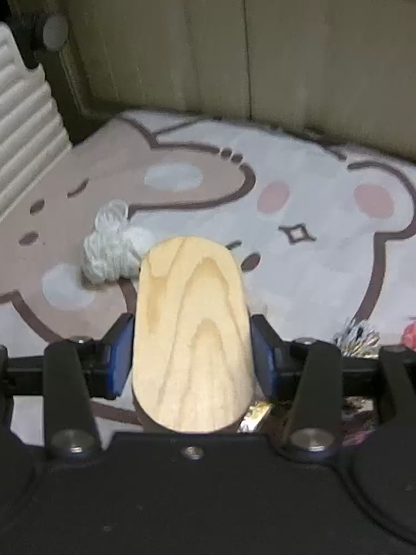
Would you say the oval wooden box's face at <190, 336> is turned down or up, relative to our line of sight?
Up.
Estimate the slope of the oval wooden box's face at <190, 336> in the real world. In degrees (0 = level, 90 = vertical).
12°.
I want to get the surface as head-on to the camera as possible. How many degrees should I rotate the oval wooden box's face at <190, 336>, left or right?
0°.
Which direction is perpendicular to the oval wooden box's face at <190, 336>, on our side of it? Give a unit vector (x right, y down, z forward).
[0.03, -0.68, -0.74]
